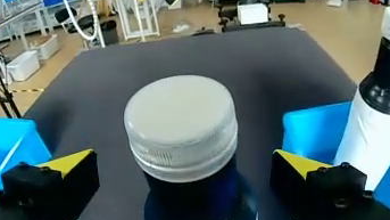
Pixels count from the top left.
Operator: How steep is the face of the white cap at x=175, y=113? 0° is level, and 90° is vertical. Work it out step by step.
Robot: Normal (right, down, forward): (-0.13, -0.70, -0.70)
Up: (-0.12, -0.78, -0.62)
Result: 6°
